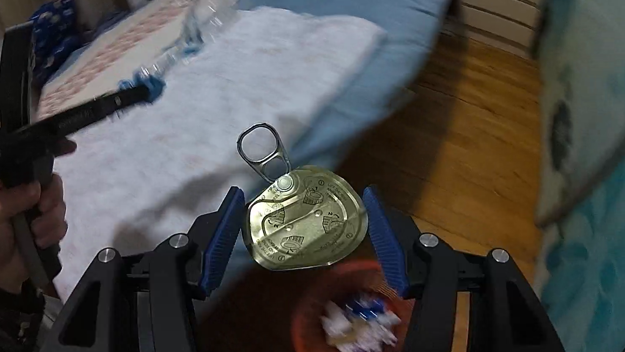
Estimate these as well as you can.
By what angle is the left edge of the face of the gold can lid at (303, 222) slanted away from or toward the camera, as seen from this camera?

away by 6°

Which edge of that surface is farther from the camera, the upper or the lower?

upper

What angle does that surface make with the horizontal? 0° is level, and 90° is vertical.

5°

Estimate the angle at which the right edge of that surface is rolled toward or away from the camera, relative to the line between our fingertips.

toward by 6°

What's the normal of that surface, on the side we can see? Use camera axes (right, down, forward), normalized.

[-0.07, -0.46, -0.88]

